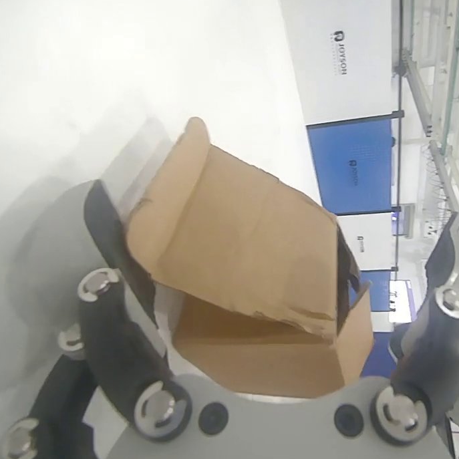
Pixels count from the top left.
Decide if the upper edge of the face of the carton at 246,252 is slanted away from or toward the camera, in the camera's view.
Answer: Away.
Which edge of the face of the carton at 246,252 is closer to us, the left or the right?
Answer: Left.
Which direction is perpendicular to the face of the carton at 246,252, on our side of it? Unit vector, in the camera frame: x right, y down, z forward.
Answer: [0.32, -0.50, -0.80]
